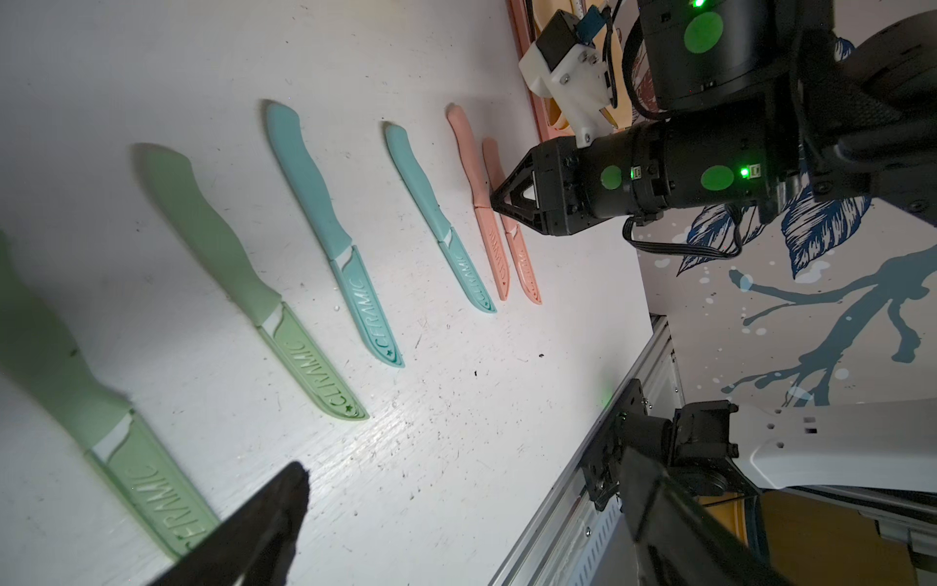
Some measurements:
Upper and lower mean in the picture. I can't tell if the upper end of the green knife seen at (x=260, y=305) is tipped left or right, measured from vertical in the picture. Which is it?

Left.

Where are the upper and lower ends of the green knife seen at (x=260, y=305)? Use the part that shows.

(x=134, y=146) and (x=357, y=427)

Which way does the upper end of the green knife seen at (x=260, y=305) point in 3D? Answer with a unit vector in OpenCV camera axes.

x=-0.48, y=-0.81, z=-0.33

